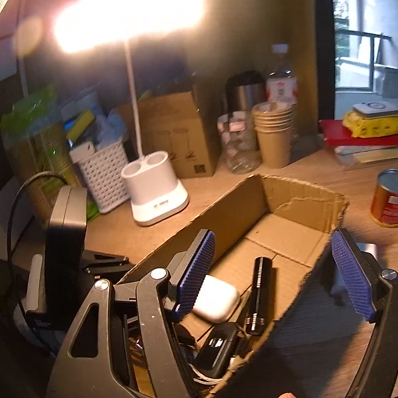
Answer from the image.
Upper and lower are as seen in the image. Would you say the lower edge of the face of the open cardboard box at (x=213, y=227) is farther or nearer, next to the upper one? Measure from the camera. Farther
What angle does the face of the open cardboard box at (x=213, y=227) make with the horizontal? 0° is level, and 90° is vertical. 80°
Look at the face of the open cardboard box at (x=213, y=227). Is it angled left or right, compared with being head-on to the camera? Right
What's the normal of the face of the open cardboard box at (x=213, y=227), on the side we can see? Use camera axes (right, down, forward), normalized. (0.54, 0.20, -0.82)
